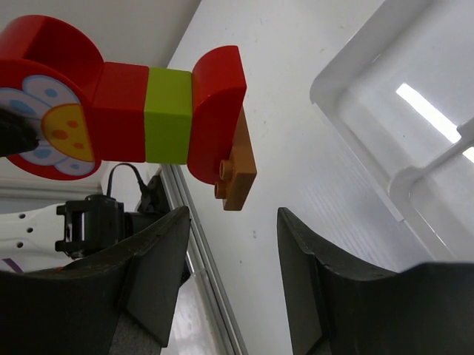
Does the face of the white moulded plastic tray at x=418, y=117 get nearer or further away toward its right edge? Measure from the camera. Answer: nearer
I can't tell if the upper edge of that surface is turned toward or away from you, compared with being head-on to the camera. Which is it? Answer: away
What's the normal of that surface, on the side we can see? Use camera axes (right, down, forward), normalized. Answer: (-0.76, -0.12, -0.64)
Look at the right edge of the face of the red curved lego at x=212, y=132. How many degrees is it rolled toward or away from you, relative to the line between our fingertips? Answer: away by 8°
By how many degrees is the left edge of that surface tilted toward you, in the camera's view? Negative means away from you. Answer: 4
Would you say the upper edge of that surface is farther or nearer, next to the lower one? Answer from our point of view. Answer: nearer
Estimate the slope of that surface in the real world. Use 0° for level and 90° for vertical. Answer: 76°
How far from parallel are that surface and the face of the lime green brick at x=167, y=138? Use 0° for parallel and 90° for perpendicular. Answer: 0°
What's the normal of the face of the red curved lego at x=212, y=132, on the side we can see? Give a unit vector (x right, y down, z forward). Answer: (0.12, 0.75, -0.65)
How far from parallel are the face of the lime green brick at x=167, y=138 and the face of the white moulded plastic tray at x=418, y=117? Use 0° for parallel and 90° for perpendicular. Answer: 77°
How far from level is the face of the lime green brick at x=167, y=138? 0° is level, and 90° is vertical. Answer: 76°
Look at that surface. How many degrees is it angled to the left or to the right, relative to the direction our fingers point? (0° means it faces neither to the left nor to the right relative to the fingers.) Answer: right by 8°
